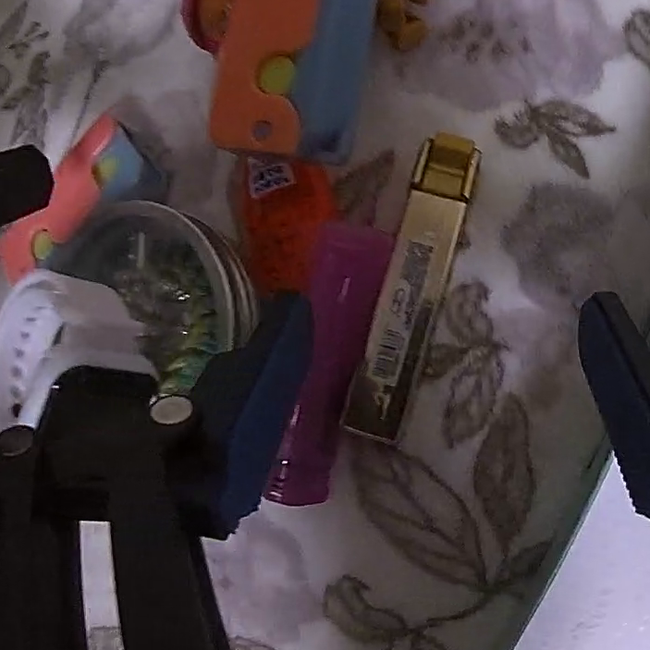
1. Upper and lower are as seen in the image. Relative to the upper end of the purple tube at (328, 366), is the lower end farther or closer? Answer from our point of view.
farther
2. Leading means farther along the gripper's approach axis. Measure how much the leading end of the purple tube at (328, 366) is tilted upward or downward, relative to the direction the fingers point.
62° up
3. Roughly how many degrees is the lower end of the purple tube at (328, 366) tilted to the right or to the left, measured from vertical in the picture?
13° left
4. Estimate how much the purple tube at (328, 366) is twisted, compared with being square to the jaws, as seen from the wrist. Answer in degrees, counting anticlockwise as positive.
-15
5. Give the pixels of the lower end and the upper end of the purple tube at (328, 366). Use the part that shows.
(297, 507) and (362, 225)
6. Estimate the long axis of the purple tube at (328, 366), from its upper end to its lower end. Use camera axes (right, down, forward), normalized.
(-0.24, 0.96, 0.12)
